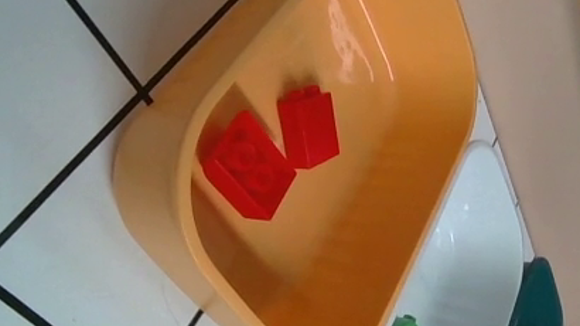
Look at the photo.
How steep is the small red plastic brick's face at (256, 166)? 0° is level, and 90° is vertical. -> 1 deg
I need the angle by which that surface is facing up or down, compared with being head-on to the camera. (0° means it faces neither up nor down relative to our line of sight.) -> 0 deg
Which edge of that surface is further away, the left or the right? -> Right
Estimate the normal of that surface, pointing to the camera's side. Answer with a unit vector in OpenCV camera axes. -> [0.73, 0.00, -0.68]
